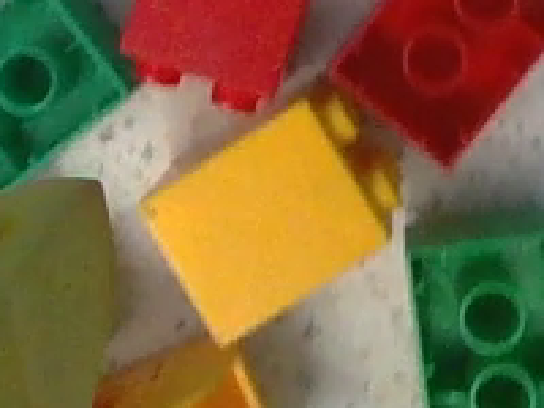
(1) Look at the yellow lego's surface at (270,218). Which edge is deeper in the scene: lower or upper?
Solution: Lower.
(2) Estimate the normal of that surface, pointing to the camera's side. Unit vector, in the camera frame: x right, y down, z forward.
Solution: x=-0.10, y=0.27, z=-0.96
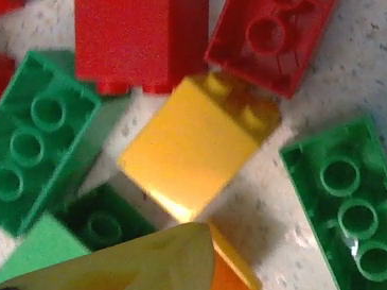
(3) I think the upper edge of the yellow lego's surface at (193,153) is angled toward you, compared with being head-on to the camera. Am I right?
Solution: Yes.
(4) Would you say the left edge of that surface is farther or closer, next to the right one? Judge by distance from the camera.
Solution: Farther.
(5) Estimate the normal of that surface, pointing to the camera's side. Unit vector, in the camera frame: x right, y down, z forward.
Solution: x=-0.39, y=0.24, z=-0.89
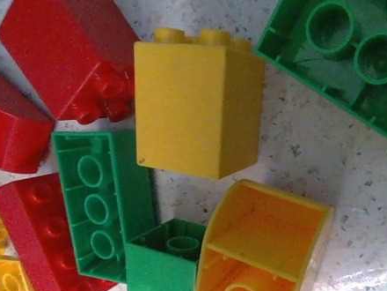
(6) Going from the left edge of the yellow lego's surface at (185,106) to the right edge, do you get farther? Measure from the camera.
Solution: No.
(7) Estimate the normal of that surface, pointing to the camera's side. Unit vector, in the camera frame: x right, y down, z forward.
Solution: x=-0.52, y=0.11, z=-0.85
